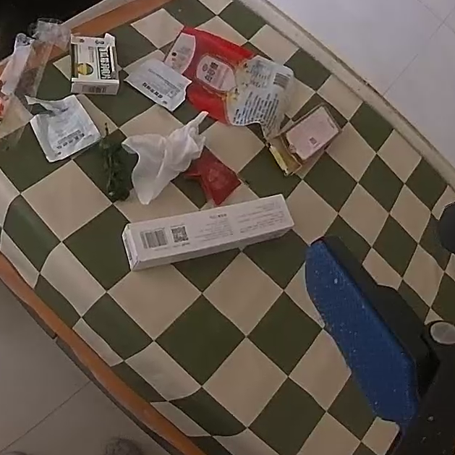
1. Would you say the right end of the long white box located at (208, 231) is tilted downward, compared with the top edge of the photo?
no
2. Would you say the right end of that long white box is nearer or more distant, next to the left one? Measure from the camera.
more distant
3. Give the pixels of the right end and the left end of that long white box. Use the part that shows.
(291, 209) and (125, 250)
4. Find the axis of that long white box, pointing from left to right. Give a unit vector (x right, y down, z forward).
(0.85, -0.21, 0.48)
